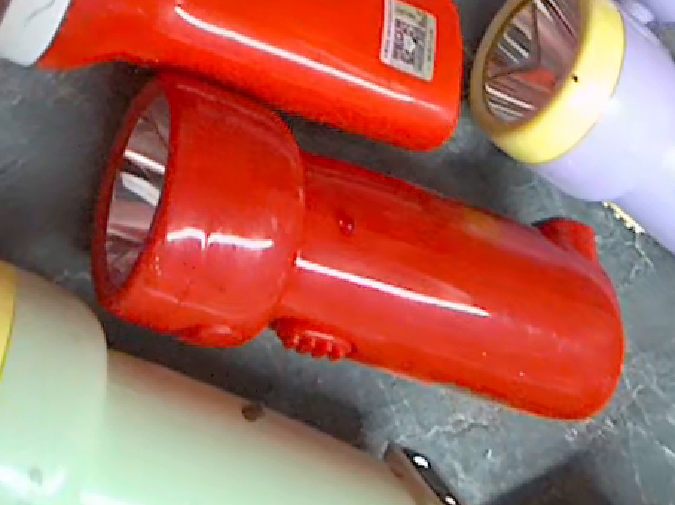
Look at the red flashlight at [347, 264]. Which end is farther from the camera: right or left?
Right

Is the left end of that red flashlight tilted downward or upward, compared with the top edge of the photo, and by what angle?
18° up

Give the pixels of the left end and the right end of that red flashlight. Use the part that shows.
[102, 182] and [624, 357]

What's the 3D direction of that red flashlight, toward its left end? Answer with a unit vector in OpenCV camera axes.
(-0.82, -0.20, -0.53)

